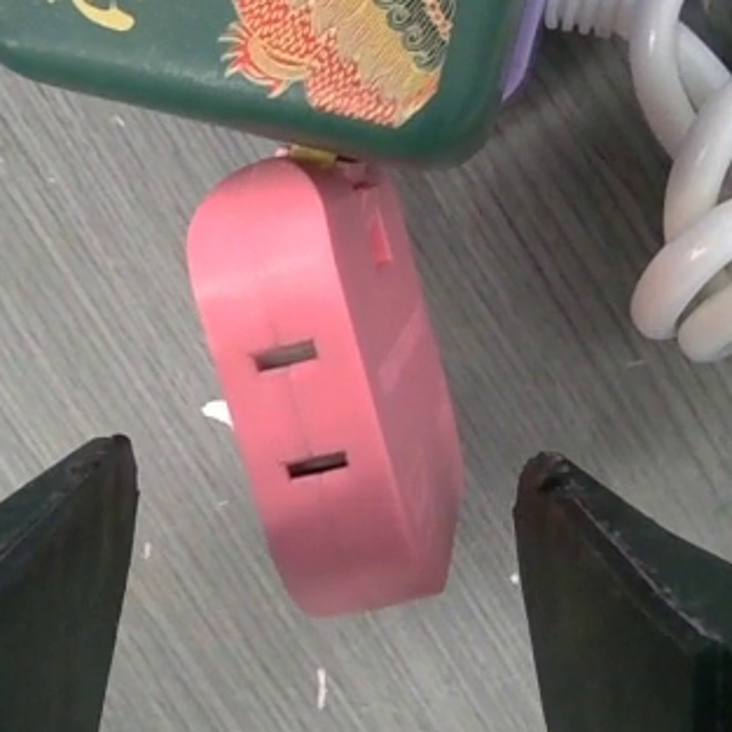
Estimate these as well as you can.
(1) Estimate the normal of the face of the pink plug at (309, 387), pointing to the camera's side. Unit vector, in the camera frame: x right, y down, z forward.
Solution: [-0.13, 0.24, -0.96]
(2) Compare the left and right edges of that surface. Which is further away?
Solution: Left.
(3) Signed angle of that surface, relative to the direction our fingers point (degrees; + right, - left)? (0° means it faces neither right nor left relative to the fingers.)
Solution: -11
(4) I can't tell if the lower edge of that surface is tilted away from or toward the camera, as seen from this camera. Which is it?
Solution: Away.
